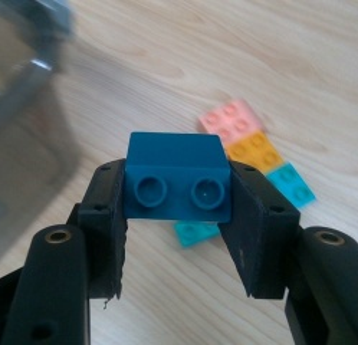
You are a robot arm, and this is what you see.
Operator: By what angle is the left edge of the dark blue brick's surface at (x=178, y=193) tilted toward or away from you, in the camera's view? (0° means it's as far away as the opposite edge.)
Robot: 3° toward
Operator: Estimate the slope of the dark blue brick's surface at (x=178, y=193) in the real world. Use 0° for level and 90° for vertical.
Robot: 28°
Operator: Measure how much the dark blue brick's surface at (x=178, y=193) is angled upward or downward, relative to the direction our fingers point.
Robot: 10° up
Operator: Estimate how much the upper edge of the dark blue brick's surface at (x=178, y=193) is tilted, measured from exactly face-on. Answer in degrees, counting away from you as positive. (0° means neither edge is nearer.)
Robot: -11
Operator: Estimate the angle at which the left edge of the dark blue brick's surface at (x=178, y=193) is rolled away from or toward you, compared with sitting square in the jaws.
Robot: 4° away
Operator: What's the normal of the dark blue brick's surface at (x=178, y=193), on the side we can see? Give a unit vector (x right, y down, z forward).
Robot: x=0.05, y=0.13, z=-0.99
